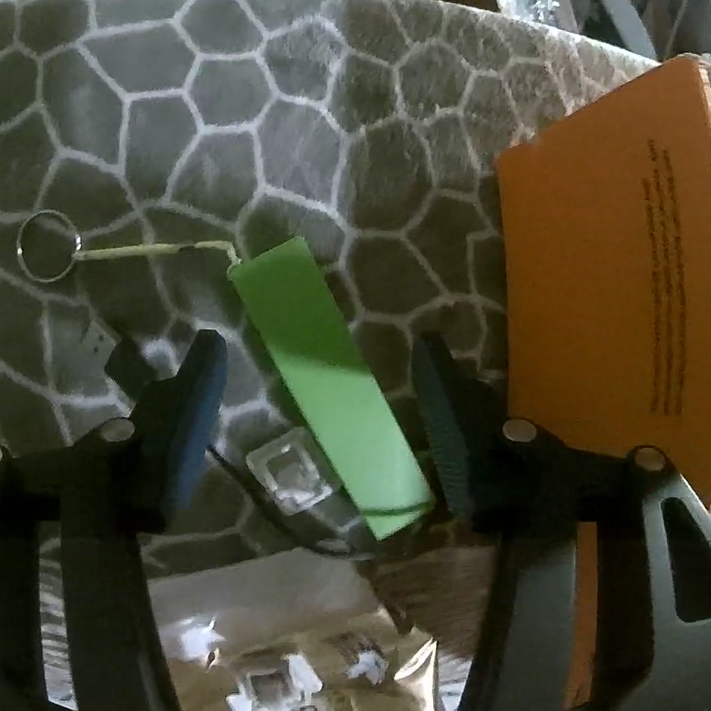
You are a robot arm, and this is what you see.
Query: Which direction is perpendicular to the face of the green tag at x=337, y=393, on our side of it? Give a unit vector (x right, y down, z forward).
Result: [0.23, 0.16, -0.96]
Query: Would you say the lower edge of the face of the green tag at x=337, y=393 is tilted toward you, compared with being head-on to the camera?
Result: nope
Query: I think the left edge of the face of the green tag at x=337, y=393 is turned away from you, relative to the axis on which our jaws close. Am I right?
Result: nope
